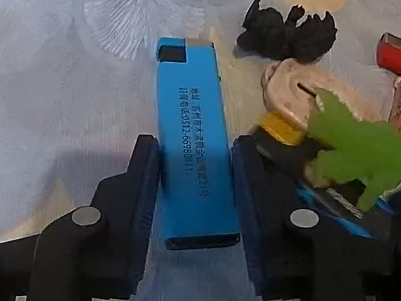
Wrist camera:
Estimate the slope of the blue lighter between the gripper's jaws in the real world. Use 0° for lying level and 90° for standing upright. 2°
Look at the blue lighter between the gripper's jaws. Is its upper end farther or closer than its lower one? farther
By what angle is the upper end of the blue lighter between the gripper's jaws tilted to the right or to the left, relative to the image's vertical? left by 3°
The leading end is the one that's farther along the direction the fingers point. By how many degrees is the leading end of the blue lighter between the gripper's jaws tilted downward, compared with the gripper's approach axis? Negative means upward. -36
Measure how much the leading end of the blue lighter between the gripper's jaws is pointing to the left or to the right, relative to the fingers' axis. left by 3°
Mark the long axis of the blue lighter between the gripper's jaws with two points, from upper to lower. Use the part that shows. x=186, y=36 and x=198, y=248
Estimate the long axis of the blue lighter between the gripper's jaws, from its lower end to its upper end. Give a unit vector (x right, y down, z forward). (-0.06, -0.92, 0.39)
